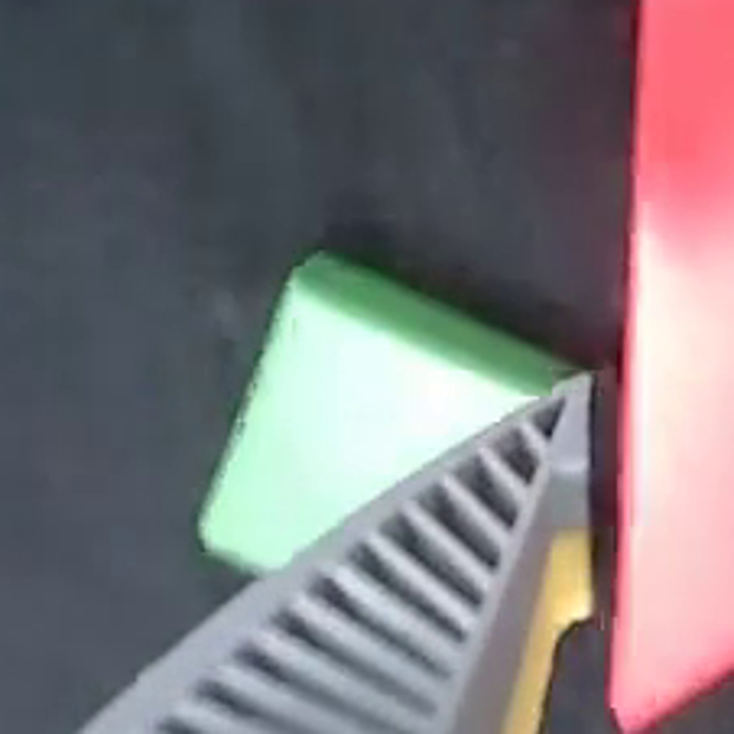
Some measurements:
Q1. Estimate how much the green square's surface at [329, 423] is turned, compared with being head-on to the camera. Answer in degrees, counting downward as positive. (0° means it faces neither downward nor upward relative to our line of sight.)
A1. 30

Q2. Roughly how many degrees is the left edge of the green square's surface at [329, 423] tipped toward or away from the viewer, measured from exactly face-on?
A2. away from the viewer by 21°

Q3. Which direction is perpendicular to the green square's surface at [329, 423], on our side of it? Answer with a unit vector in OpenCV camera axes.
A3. [-0.29, 0.45, -0.85]

